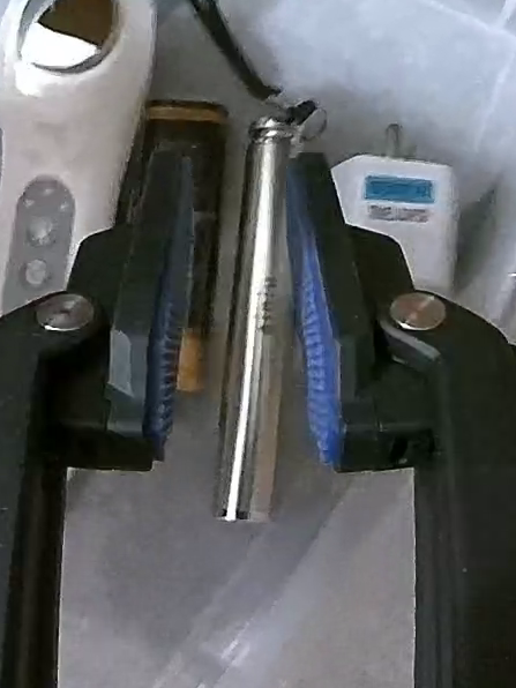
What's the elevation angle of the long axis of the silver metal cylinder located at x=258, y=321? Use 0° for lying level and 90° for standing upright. 1°
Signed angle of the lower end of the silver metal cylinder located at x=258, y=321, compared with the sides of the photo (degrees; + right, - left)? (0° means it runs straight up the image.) -4
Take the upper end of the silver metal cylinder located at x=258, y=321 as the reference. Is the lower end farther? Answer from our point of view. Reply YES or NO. NO
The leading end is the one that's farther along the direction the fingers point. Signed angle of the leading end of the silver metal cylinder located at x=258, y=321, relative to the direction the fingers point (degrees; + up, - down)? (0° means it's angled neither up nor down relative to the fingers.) 39
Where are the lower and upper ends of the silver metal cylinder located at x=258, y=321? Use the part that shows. x=244, y=521 and x=269, y=118
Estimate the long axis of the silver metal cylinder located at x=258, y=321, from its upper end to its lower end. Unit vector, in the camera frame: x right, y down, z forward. [-0.06, 0.99, -0.16]
